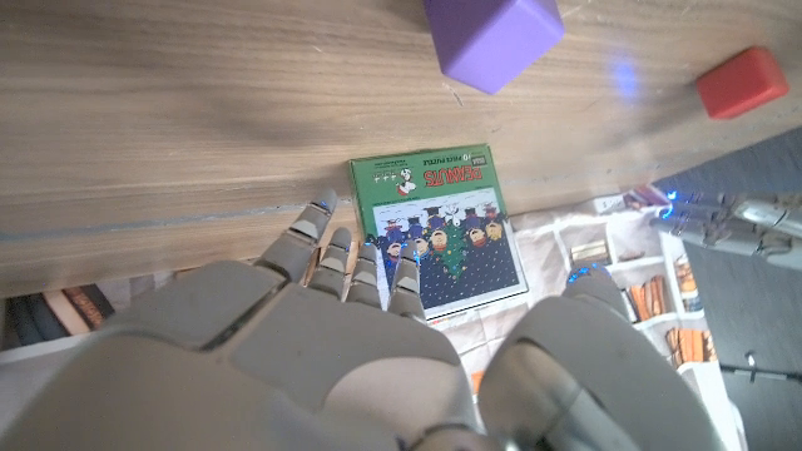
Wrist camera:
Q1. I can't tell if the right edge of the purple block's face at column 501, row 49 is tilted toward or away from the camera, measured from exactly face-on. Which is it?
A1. away from the camera

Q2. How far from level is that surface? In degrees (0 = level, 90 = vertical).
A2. 4°

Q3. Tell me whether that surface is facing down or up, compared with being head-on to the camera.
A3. down

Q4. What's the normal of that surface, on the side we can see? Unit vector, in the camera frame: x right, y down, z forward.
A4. (0.16, 0.95, -0.26)

